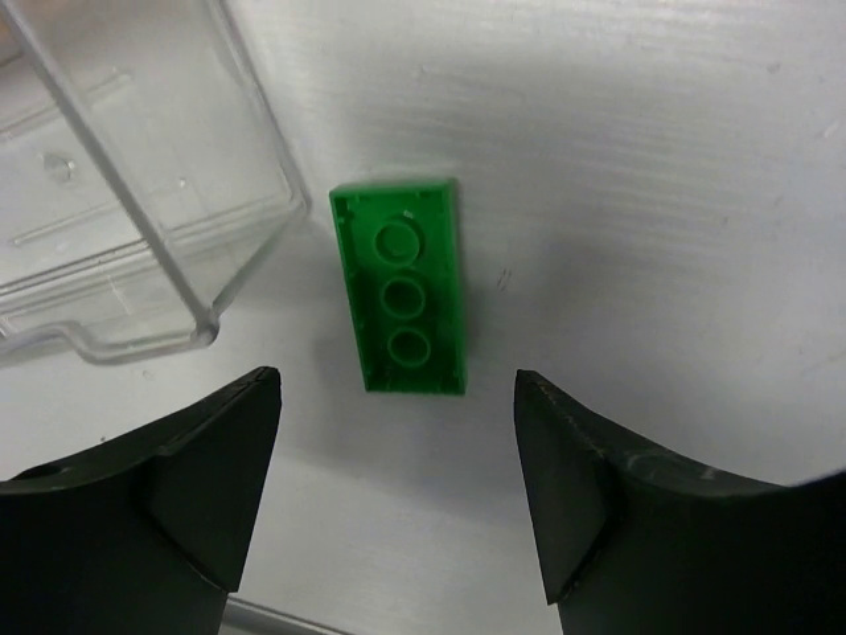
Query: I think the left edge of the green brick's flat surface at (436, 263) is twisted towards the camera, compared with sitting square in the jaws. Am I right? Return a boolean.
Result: False
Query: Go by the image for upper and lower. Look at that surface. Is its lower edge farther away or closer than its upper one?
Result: Farther away
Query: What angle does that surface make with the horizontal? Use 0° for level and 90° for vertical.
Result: 1 degree
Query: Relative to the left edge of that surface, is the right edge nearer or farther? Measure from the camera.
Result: Nearer
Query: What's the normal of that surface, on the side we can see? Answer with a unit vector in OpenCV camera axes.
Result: [-0.19, 0.44, -0.88]
